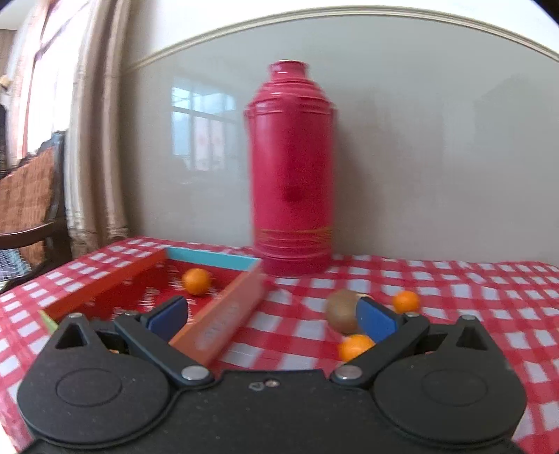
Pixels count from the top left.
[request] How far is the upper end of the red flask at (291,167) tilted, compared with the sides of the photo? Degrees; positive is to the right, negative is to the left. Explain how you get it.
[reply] Ends: upper (286,60); lower (293,275)
Result: -2
